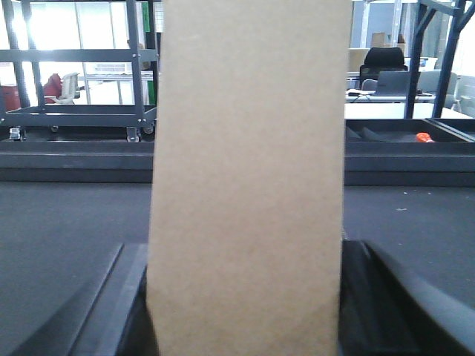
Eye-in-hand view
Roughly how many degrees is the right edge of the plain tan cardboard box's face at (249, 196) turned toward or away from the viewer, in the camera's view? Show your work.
Normal (right, down, forward): (-0.04, -0.01, -1.00)
Result: 0 degrees
